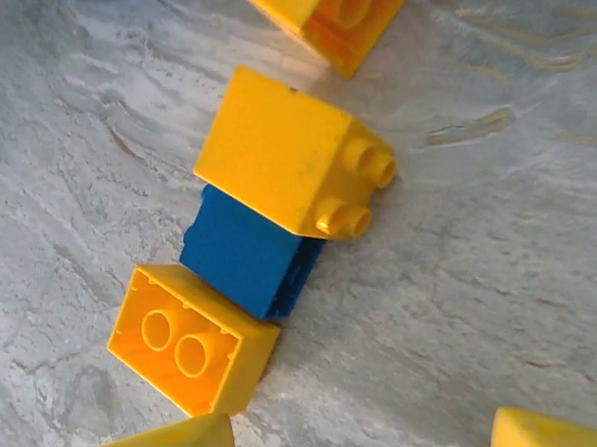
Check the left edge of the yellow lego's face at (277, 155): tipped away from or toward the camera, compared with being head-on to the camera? away
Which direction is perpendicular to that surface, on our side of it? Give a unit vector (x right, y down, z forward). (-0.51, -0.07, -0.86)
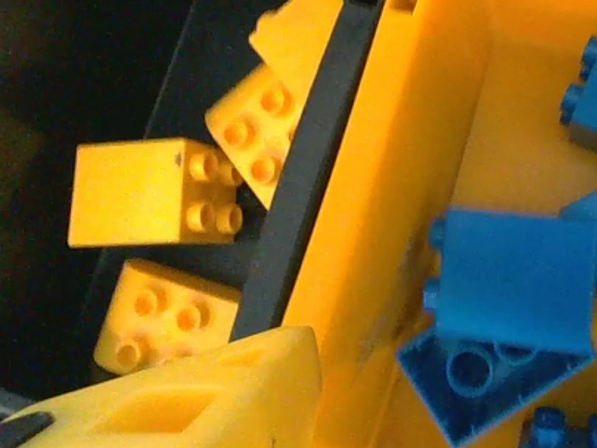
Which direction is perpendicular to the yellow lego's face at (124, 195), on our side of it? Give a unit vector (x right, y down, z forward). (-0.41, -0.05, -0.91)
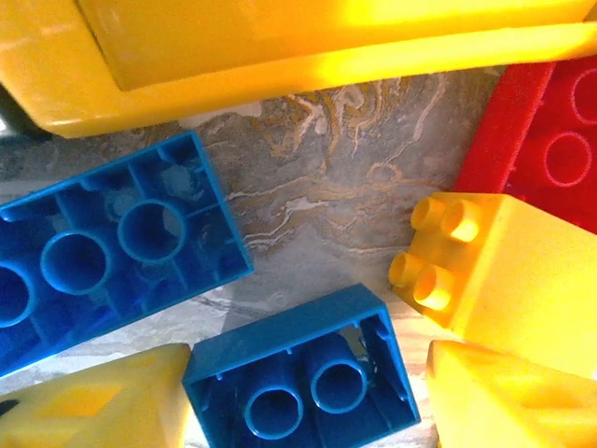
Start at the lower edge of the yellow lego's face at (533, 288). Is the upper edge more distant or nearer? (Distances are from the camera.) nearer
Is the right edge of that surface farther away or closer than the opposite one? farther away
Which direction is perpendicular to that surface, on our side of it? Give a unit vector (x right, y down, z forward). (0.10, 0.10, -0.99)
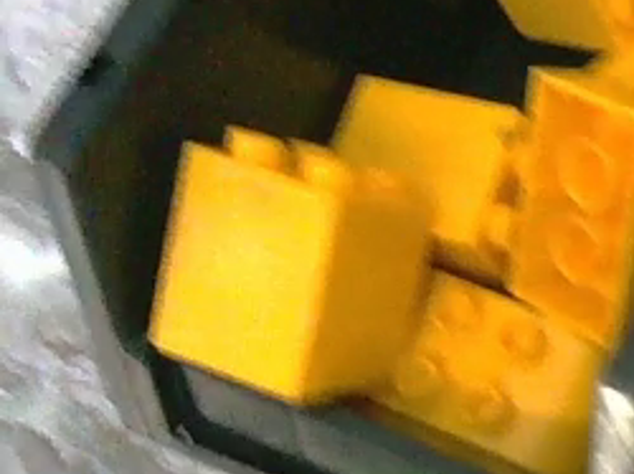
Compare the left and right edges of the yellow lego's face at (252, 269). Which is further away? the left edge
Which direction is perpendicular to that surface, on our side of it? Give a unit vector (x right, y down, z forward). (-0.58, -0.04, -0.81)
